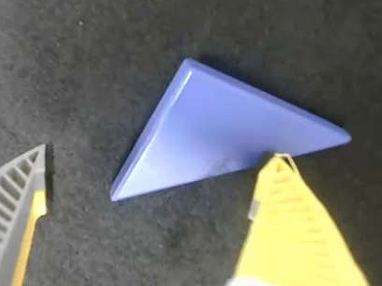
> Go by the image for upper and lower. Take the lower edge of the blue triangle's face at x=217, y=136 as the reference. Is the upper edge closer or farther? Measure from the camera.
closer
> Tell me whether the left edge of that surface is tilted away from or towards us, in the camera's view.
towards us
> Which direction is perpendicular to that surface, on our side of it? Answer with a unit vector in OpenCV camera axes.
(0.08, 0.46, -0.88)
